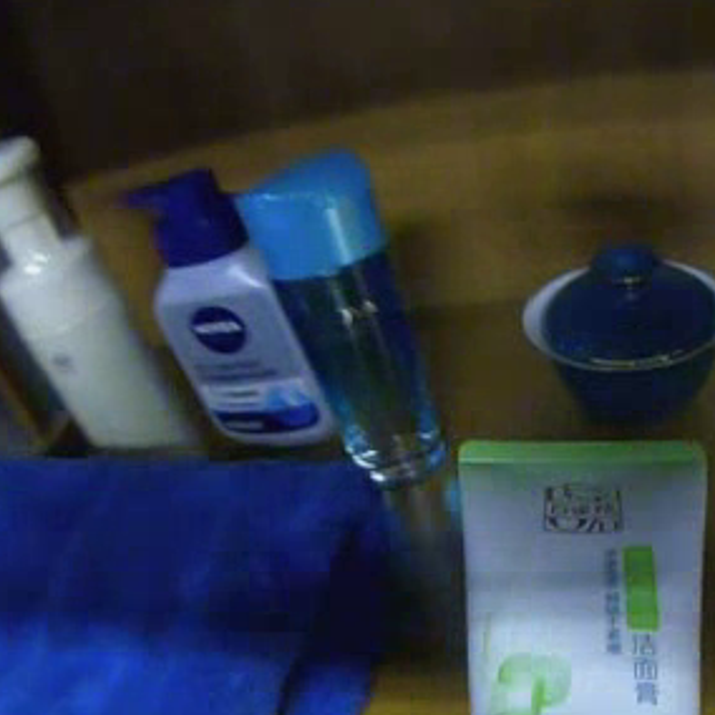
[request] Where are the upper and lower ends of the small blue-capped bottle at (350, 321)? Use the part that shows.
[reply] (292, 162) and (414, 479)
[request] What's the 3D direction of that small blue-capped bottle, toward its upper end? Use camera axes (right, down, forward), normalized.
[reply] x=-0.29, y=-0.80, z=-0.53
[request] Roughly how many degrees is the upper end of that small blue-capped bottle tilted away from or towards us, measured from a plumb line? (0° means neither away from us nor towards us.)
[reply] 1 degree towards
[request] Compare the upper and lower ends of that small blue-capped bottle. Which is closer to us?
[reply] Upper
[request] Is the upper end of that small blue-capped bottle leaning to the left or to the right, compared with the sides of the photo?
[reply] Left
